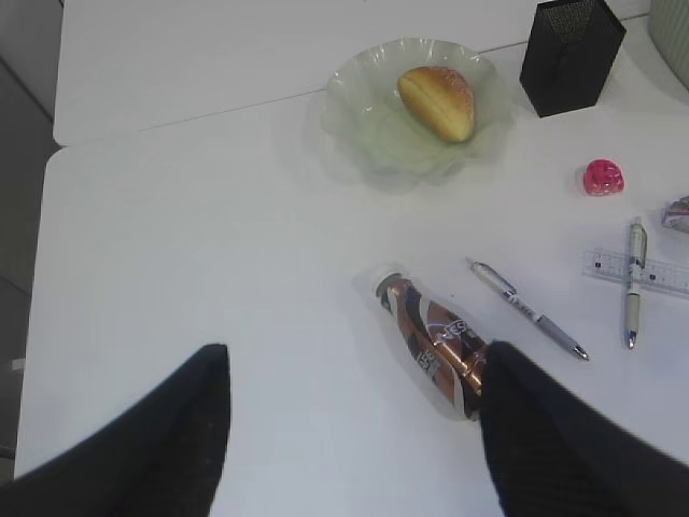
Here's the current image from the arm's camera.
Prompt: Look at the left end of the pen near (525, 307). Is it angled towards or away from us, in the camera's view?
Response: Away.

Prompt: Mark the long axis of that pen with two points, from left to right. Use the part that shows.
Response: (468, 258) and (587, 361)

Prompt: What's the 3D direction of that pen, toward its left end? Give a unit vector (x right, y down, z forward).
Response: [-0.63, -0.64, 0.44]

